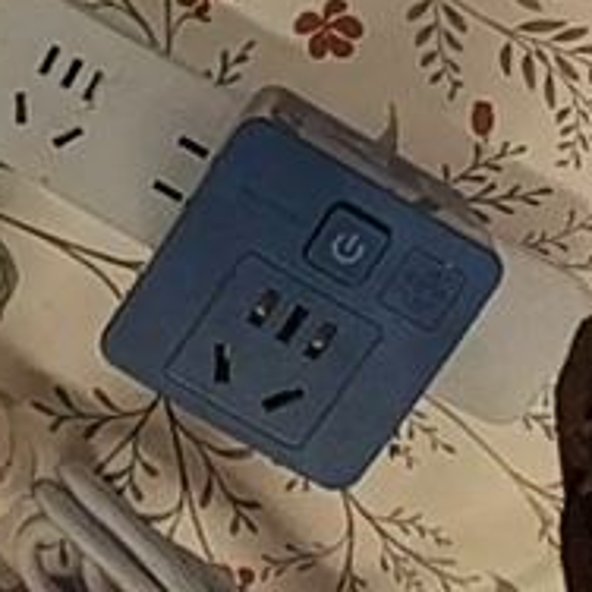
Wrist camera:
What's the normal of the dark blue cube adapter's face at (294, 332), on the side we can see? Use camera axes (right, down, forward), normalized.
(-0.04, 0.27, -0.96)
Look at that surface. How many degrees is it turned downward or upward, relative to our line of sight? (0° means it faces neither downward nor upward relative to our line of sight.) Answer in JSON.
{"direction": "down", "degrees": 18}
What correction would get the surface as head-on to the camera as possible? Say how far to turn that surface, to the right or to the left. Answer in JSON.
{"turn": "right", "degrees": 2}
